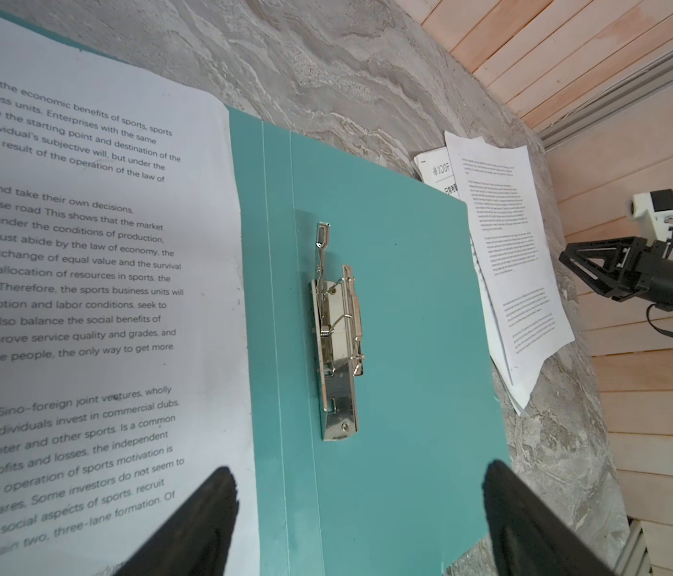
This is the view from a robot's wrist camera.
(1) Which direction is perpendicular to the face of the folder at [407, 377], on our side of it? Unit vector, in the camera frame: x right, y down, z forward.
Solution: x=0.59, y=-0.23, z=-0.78
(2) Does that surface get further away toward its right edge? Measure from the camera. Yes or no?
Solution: Yes
